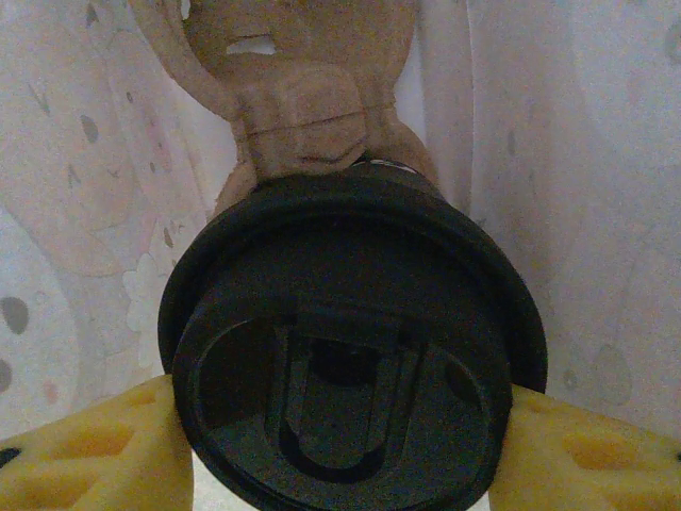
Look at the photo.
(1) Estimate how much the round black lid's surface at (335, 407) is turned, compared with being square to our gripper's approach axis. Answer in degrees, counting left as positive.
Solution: 4
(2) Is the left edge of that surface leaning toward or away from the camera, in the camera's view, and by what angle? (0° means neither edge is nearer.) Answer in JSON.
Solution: {"direction": "away", "degrees": 6}
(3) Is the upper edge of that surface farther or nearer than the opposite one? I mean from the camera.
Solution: nearer
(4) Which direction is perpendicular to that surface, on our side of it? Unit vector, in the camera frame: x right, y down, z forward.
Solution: [-0.07, 0.35, -0.94]
